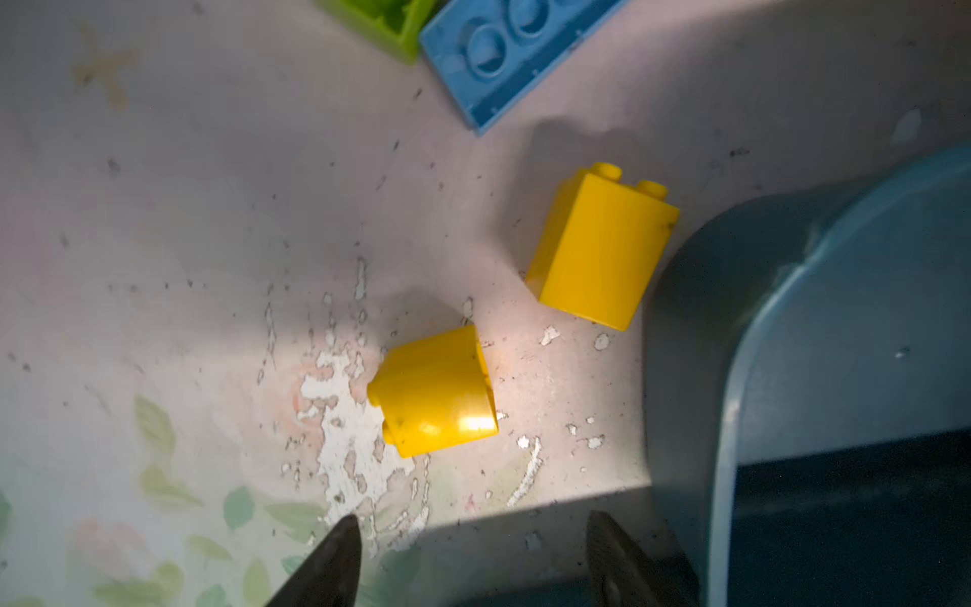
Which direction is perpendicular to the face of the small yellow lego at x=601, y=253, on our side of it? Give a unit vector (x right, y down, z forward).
x=0.03, y=0.25, z=-0.97
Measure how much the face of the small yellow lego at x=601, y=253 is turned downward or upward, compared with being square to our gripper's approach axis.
8 deg up
